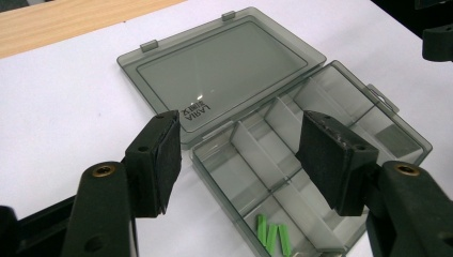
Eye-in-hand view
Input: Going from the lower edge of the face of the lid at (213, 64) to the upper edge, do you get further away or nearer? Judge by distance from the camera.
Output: further away
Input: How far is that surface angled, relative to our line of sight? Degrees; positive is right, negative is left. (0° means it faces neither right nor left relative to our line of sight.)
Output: 10
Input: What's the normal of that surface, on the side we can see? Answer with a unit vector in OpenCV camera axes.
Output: [0.17, -0.45, -0.88]
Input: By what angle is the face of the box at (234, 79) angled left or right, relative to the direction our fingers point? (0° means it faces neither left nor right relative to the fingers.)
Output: right by 14°
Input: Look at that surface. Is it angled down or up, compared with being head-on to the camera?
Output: up
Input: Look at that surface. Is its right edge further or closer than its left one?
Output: further
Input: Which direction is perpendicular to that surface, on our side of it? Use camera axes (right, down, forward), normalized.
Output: [0.17, -0.43, -0.88]
